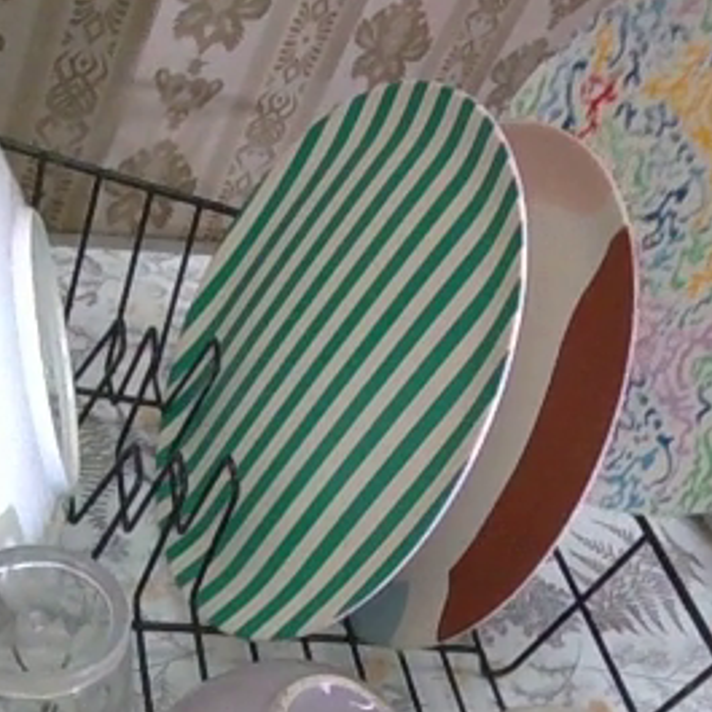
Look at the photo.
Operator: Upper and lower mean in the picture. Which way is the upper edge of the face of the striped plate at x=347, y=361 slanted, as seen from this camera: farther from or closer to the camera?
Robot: farther from the camera
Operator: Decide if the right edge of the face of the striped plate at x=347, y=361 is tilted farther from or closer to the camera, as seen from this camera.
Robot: closer to the camera
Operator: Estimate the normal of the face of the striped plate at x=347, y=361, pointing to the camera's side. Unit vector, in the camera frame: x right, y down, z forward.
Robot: x=-0.76, y=-0.34, z=-0.55
